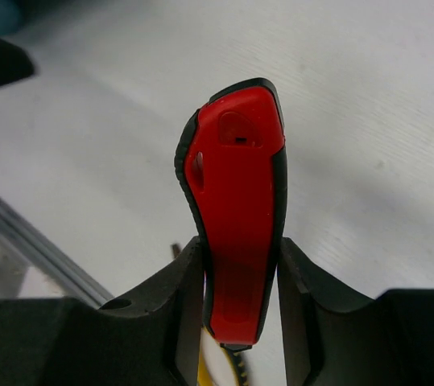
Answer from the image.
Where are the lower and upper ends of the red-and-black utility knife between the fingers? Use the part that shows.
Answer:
[239, 349] and [231, 78]
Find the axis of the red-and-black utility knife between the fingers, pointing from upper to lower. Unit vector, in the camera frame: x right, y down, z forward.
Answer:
[0.06, 0.85, 0.53]
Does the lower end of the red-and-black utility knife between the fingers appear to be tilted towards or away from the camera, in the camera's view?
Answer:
Away from the camera
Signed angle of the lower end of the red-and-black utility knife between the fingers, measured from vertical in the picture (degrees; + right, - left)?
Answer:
2
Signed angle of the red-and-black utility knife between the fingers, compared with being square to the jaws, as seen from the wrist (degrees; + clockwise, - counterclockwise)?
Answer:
0
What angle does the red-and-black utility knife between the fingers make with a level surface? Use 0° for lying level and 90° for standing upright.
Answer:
25 degrees
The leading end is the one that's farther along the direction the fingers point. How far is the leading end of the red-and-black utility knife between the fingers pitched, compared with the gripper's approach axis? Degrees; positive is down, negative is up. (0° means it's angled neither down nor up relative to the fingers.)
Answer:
-74
